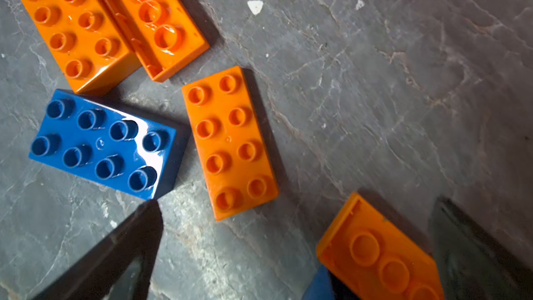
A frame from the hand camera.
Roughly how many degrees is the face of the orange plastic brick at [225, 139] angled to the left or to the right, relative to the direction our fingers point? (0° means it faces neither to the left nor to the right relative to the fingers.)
0 degrees

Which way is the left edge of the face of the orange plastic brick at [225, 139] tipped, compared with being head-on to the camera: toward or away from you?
away

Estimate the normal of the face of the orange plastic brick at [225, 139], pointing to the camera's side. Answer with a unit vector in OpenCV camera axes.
[-0.08, 0.08, -0.99]

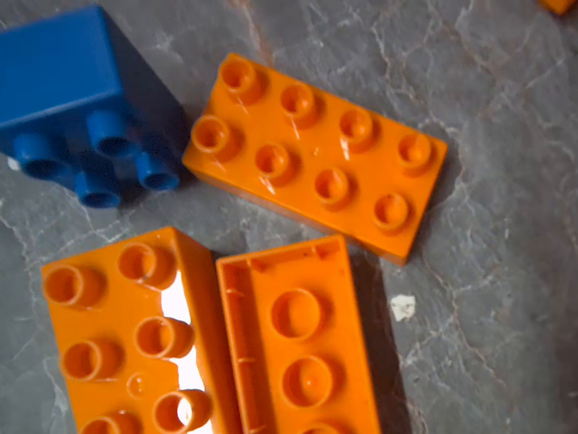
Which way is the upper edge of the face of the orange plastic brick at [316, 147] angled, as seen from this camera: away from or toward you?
away

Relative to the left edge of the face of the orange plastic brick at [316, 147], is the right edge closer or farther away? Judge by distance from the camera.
closer

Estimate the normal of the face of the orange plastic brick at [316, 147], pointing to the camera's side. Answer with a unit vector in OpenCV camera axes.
[-0.24, -0.32, -0.92]

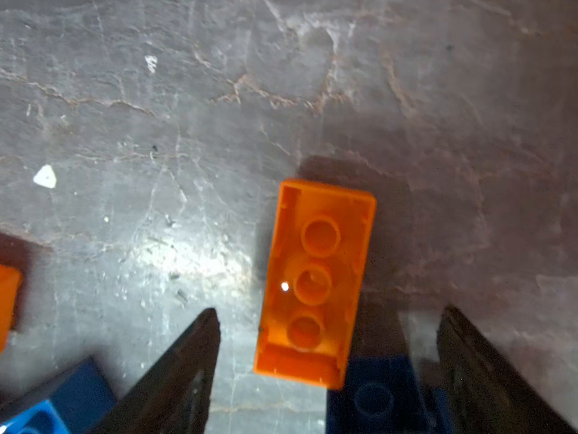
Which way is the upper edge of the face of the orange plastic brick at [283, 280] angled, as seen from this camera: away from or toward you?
toward

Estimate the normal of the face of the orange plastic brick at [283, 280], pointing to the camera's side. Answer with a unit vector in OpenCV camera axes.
[-0.10, 0.26, -0.96]

